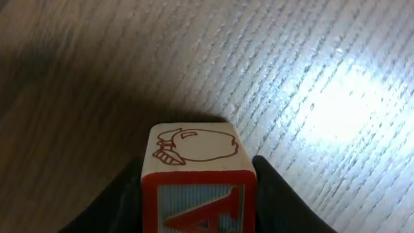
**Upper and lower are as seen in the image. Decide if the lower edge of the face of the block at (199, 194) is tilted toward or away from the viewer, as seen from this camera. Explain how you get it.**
Normal (right, down, forward): (0.08, 0.33, -0.94)
Result: Away

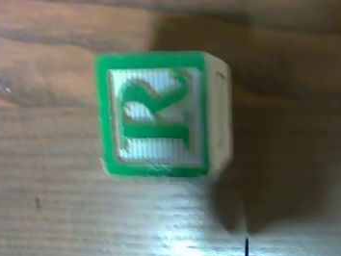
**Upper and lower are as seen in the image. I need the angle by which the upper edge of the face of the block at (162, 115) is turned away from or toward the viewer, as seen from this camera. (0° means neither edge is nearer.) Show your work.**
Normal (right, down, forward): (-0.29, 0.08, -0.95)
Result: Toward by 3 deg

